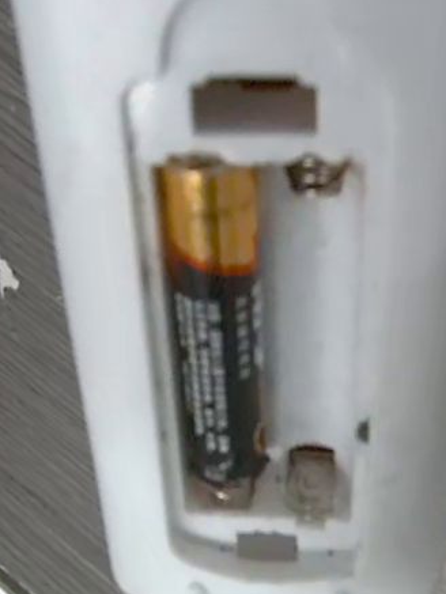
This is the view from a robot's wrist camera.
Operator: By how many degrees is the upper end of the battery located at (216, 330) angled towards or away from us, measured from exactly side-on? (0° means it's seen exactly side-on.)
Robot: 35 degrees towards us
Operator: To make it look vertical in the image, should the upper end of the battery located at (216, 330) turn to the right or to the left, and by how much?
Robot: turn it 3 degrees to the right
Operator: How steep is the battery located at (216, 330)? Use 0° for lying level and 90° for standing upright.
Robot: 21 degrees
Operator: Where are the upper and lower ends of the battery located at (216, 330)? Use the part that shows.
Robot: (206, 155) and (225, 500)
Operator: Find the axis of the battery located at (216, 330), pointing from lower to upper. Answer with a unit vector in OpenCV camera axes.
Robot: x=-0.04, y=-0.85, z=-0.53
